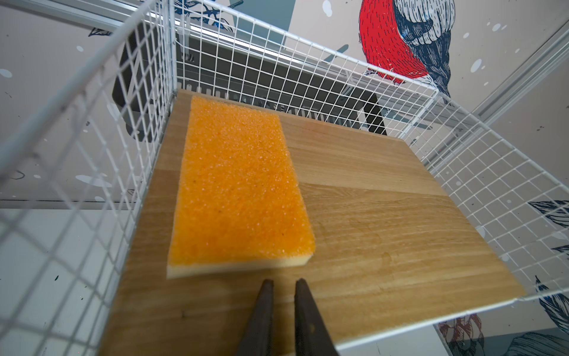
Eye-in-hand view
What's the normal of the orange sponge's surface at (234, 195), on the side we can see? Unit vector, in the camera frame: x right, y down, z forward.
[0.33, -0.64, -0.69]

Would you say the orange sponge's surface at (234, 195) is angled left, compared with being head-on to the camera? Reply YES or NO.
NO

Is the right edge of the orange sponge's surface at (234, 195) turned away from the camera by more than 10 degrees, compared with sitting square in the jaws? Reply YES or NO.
YES

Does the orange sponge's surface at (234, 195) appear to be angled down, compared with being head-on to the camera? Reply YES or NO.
NO

